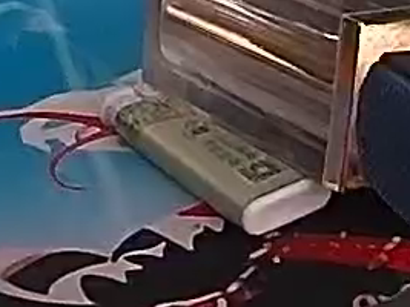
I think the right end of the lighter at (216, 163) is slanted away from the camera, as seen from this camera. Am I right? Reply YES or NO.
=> NO
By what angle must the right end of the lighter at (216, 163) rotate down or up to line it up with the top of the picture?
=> turn it 33 degrees up
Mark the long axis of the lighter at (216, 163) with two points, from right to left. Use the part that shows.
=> (312, 225) and (120, 100)
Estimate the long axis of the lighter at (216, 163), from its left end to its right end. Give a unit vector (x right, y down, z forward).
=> (0.52, 0.35, -0.78)
